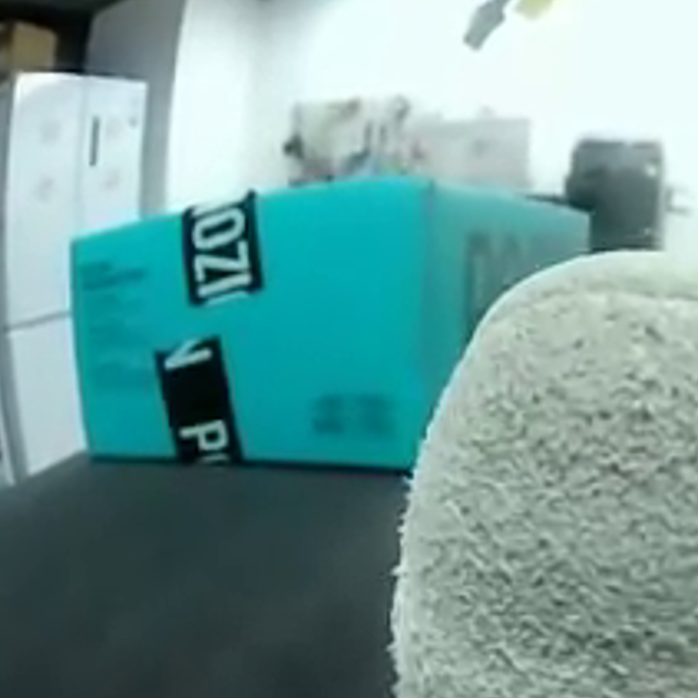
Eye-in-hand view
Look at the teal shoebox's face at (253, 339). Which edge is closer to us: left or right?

right

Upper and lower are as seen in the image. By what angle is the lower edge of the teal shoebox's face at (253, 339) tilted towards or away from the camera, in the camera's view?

11 deg away

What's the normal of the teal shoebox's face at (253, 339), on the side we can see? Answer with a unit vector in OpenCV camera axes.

(-0.48, 0.16, -0.86)

